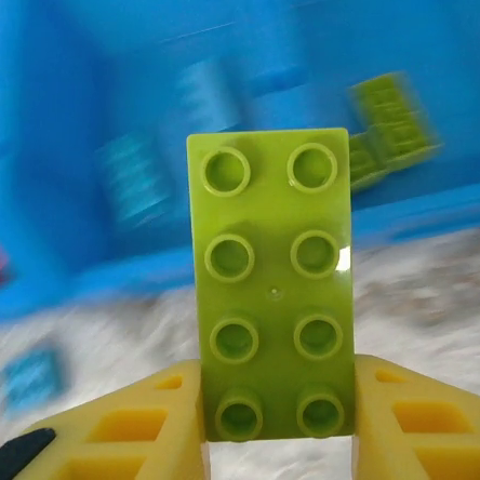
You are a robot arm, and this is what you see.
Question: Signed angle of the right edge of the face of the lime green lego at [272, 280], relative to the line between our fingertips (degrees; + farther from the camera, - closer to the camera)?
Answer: 2

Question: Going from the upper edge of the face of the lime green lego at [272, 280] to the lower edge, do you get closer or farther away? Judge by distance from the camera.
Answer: farther away

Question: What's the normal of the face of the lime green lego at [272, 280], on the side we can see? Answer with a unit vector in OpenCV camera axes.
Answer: [-0.05, 0.10, -0.99]

